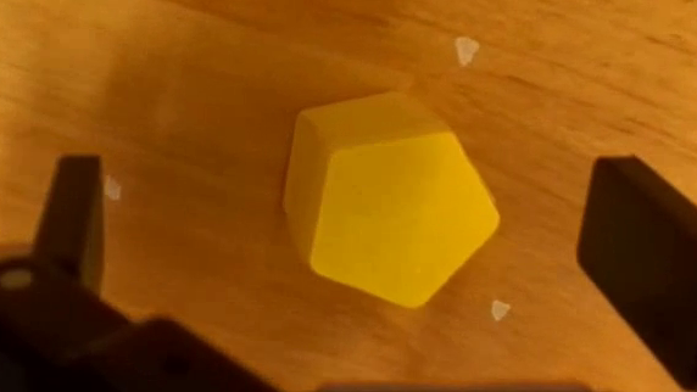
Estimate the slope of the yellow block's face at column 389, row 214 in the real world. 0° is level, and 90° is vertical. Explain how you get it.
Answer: Normal (right, down, forward): x=0.21, y=0.29, z=-0.94
Up: x=0.19, y=0.28, z=-0.94
Result: 1°
